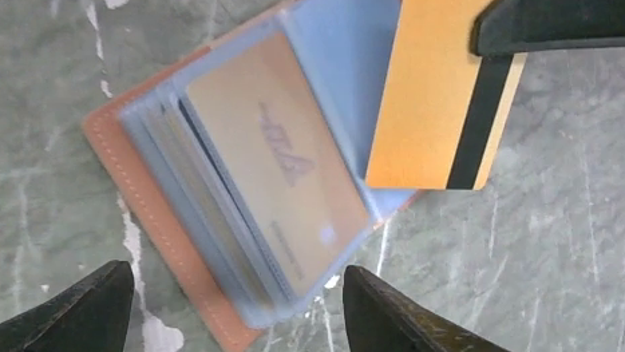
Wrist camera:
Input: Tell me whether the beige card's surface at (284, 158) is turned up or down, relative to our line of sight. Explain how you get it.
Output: Normal (right, down, forward): x=0.69, y=-0.14, z=-0.71
Result: up
